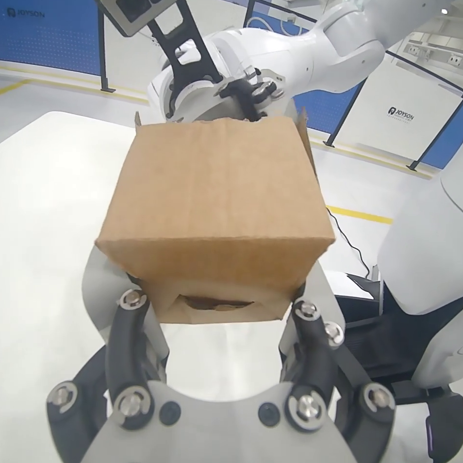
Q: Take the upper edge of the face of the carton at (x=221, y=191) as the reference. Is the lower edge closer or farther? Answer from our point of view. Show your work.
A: Normal (right, down, forward): x=0.00, y=-0.62, z=-0.79
Result: Closer.
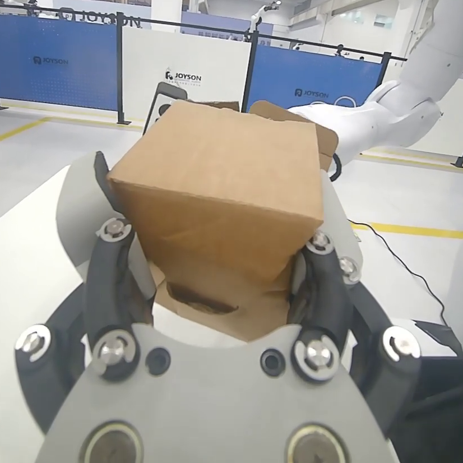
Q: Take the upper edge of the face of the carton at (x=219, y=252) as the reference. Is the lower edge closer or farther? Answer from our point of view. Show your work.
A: Normal (right, down, forward): x=-0.18, y=0.72, z=-0.67
Result: Farther.
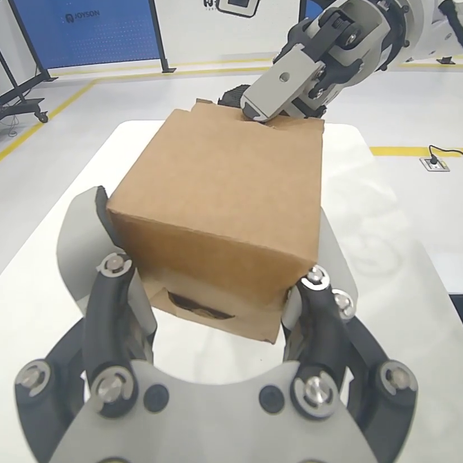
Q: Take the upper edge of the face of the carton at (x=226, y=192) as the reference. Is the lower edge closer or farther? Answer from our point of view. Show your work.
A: Normal (right, down, forward): x=0.10, y=-0.61, z=-0.79
Result: Closer.
